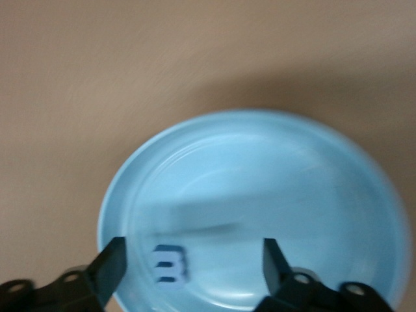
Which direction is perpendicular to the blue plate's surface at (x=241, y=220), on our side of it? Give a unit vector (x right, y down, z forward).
x=-0.13, y=0.25, z=-0.96
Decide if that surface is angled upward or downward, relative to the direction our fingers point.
Downward
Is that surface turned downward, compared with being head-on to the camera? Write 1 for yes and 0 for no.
1
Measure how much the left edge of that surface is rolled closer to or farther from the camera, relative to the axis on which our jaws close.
7° farther from the camera
